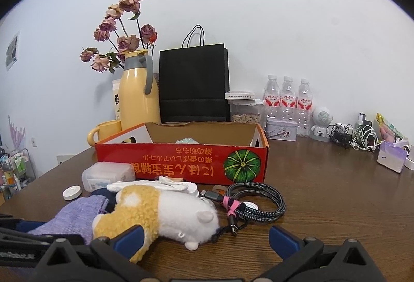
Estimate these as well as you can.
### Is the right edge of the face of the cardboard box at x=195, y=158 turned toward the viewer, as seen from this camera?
Yes.

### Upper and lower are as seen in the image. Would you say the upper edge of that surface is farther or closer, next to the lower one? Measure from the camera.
Closer.

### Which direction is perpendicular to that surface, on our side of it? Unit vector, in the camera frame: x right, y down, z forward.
x=-0.17, y=0.28, z=-0.95

